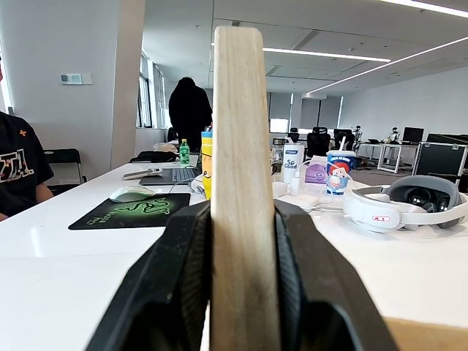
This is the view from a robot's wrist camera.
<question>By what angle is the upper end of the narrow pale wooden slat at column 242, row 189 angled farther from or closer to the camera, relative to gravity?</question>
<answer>Farther from the camera by 34 degrees</answer>
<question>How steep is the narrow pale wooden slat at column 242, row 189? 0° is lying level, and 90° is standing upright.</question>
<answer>56 degrees</answer>
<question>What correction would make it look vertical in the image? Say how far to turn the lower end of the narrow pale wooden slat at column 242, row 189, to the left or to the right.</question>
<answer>Turn it to the left by 2 degrees</answer>
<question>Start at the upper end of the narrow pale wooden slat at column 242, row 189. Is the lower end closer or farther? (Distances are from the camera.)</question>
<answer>Closer</answer>
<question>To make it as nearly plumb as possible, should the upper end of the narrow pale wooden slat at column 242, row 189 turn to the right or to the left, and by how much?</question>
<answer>Turn it to the right by 4 degrees</answer>
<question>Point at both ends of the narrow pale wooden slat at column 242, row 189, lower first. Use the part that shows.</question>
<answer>column 247, row 350 and column 237, row 26</answer>
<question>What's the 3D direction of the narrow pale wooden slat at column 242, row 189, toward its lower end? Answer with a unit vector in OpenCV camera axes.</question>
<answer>[0.02, 0.92, -0.39]</answer>
